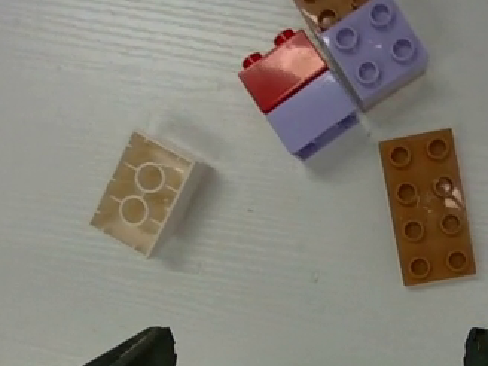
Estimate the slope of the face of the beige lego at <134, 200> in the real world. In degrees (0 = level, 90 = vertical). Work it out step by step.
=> Normal (right, down, forward): x=-0.17, y=-0.06, z=-0.98
Up: x=-0.23, y=-0.05, z=-0.97
Result: 4 degrees
